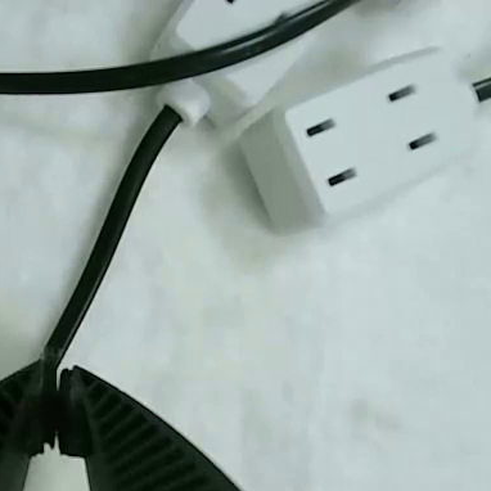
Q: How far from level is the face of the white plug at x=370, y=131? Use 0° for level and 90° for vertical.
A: 1°
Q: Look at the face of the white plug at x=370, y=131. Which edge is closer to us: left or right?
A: left
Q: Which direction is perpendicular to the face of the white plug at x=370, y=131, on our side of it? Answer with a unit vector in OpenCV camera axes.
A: (0.37, -0.16, -0.92)
